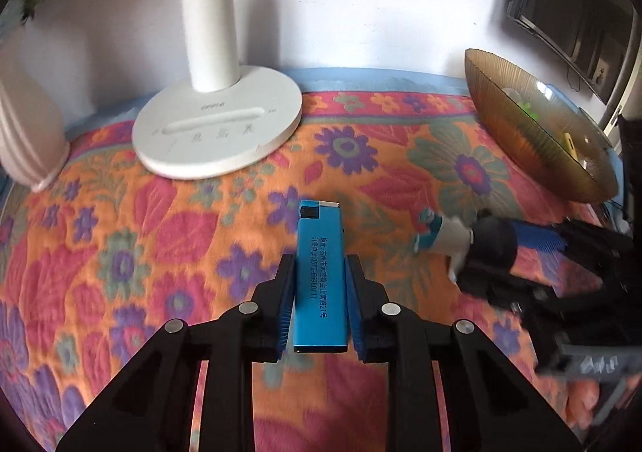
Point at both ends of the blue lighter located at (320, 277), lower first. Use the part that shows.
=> (320, 352) and (319, 200)
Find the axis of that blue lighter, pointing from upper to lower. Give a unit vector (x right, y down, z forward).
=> [0.01, 0.85, -0.53]
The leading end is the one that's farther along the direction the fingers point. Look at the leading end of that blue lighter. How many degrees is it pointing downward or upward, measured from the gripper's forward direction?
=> 36° upward
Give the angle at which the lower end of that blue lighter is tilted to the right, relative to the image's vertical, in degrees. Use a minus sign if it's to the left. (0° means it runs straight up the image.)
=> 0
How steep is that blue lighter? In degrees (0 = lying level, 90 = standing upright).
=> 2°
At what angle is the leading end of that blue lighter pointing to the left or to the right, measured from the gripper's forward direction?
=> 0°
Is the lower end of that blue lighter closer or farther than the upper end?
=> closer
